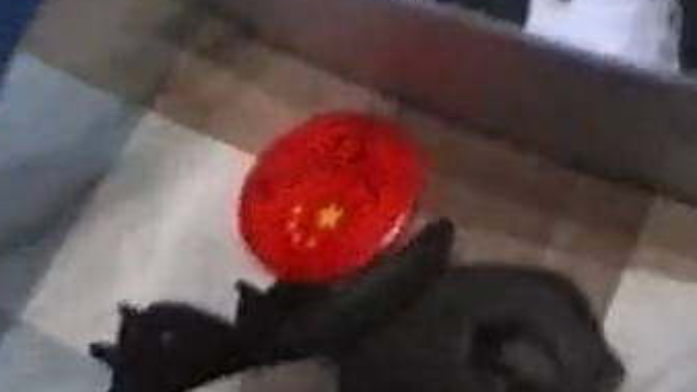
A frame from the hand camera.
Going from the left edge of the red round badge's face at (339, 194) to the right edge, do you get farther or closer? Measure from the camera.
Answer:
Closer
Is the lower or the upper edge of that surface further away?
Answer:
The upper edge
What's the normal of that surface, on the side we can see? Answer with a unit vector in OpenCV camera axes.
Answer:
[-0.47, -0.47, -0.74]
